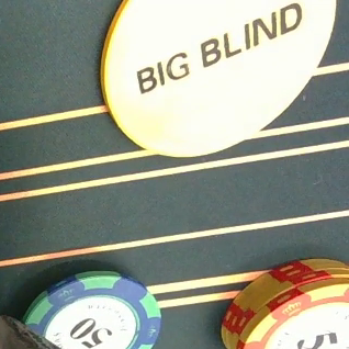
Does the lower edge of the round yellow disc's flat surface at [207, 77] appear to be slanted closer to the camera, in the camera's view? No.
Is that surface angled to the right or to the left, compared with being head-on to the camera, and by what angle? 29 deg to the right.
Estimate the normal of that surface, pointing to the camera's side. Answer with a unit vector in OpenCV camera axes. x=0.43, y=0.37, z=-0.82
